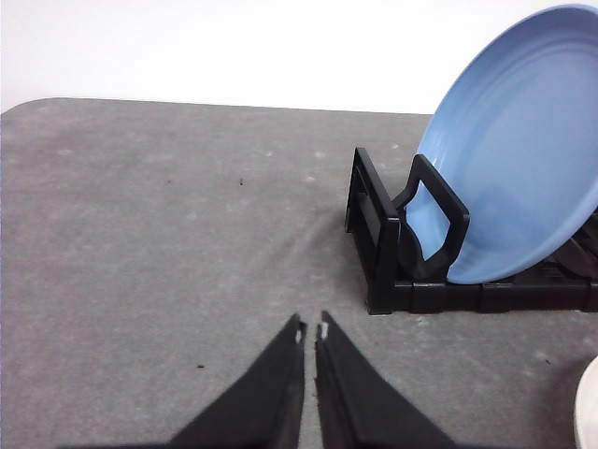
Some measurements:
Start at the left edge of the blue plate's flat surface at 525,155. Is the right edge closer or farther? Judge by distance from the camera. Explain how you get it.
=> Normal (right, down, forward): [-0.94, -0.26, -0.22]
Result: Closer
